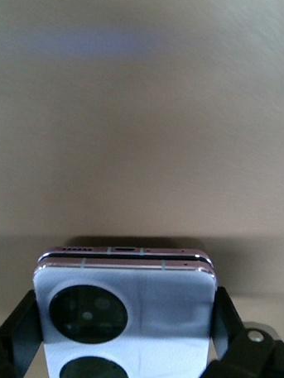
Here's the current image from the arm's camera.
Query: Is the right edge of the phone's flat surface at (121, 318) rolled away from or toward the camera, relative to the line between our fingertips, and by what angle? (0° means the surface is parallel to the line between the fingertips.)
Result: Toward the camera by 1 deg.
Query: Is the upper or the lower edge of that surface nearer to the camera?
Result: The upper edge.
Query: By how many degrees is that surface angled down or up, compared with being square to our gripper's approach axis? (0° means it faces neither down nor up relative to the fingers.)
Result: Down by 14 deg.
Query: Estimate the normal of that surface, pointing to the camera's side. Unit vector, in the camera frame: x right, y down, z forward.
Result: [-0.03, 0.38, -0.92]
